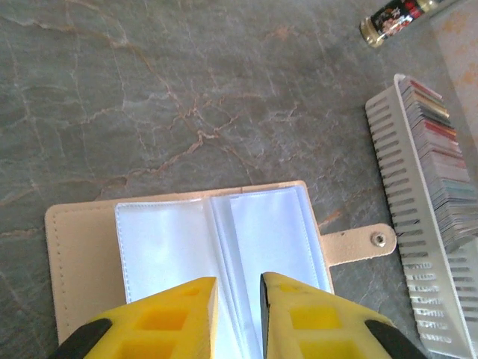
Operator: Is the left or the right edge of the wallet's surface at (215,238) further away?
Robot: The right edge
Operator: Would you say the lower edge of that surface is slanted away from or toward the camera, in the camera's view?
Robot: Toward the camera
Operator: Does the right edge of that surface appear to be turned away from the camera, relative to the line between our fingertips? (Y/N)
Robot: Y
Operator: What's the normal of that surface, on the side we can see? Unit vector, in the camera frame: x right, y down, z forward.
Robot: [0.53, -0.29, -0.79]
